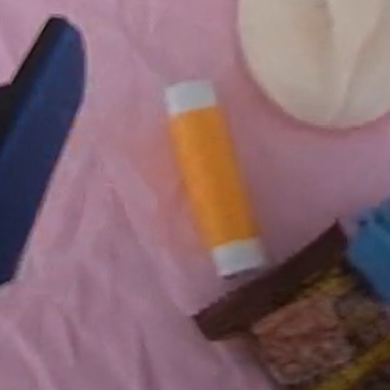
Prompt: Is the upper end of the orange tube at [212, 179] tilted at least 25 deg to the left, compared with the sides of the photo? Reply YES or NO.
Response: NO

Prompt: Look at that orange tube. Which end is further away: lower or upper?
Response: upper

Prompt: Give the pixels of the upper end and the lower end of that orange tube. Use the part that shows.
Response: [184, 81] and [242, 275]

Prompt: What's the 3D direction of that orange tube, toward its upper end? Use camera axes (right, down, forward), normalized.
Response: x=-0.26, y=-0.95, z=0.15

